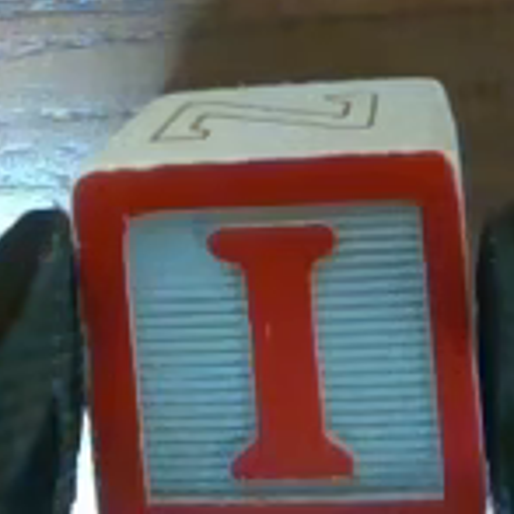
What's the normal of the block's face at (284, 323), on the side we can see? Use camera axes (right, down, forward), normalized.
x=-0.10, y=0.33, z=-0.94

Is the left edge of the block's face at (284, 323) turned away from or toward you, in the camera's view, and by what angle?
5 deg away.

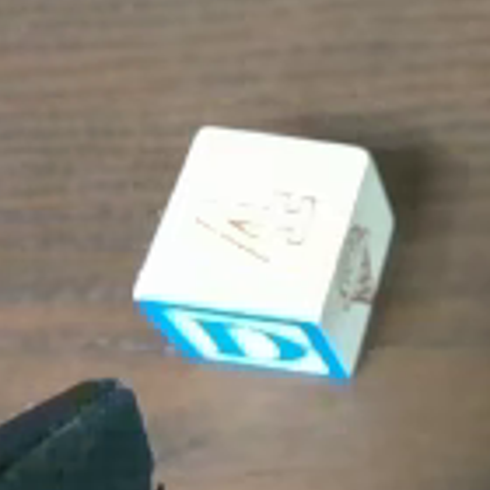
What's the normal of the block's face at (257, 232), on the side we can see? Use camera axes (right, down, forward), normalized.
x=-0.28, y=-0.38, z=-0.88

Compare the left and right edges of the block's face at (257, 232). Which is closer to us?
Right.

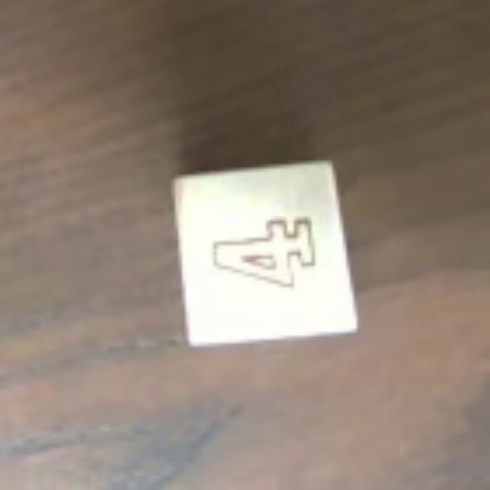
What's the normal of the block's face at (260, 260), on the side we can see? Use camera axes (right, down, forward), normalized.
x=0.00, y=-0.04, z=-1.00

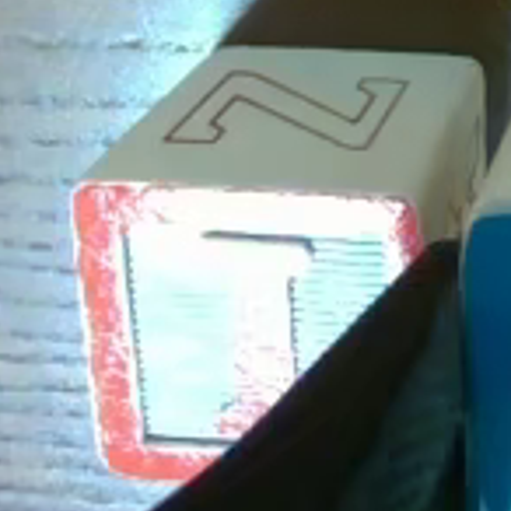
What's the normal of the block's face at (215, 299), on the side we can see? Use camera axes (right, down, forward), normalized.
x=-0.33, y=0.50, z=-0.80

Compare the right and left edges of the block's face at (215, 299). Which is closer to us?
Right.

